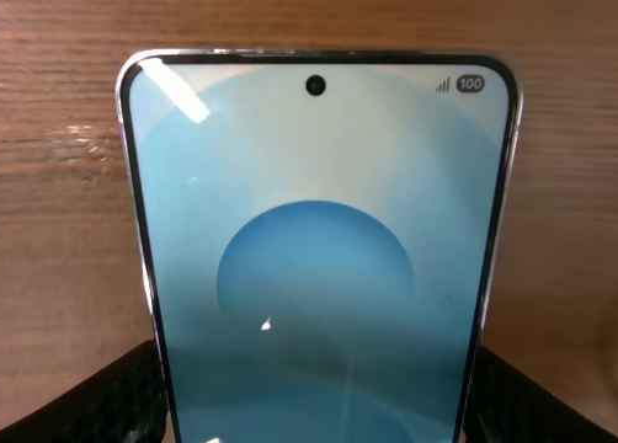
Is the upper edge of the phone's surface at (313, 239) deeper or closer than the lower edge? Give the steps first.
Normal (right, down, forward): x=-0.04, y=0.31, z=-0.95
Result: closer
